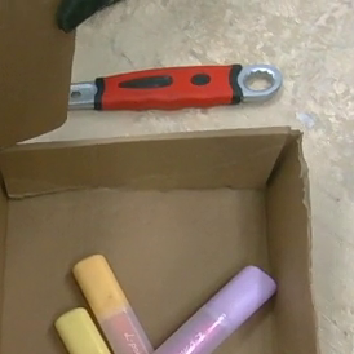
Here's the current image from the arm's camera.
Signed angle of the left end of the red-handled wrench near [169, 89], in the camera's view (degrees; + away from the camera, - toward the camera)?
-4

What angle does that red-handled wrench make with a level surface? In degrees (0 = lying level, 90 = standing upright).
2°

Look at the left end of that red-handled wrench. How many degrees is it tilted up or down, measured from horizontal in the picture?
down by 4°

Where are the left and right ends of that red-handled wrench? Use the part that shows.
[69, 96] and [282, 82]

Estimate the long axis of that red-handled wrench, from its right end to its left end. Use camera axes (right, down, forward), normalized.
[-1.00, -0.02, -0.09]

